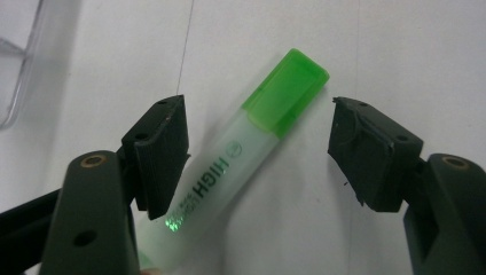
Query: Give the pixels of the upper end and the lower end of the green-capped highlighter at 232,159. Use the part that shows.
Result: 312,60 and 144,268
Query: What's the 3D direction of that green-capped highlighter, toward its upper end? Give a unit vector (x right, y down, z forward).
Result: x=0.63, y=-0.77, z=0.11
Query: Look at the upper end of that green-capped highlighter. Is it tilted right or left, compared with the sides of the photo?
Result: Right
